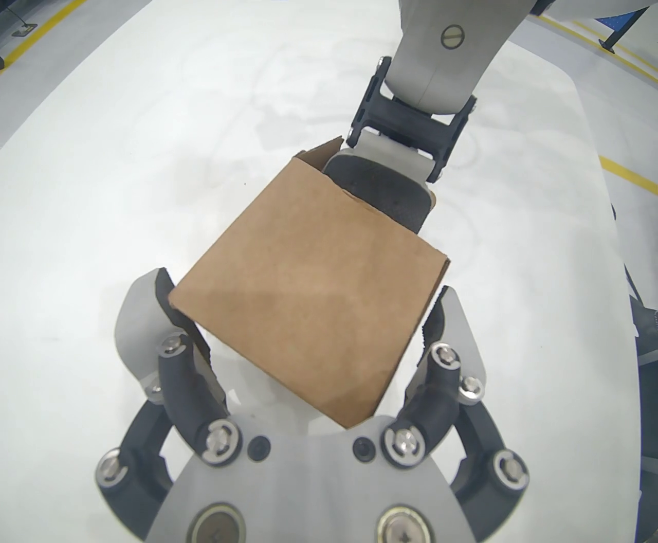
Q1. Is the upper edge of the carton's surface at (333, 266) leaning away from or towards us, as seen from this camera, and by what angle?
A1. 22° away

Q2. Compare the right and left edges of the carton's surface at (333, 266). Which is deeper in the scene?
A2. right

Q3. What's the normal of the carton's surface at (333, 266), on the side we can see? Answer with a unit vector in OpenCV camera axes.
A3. [0.24, -0.34, -0.91]

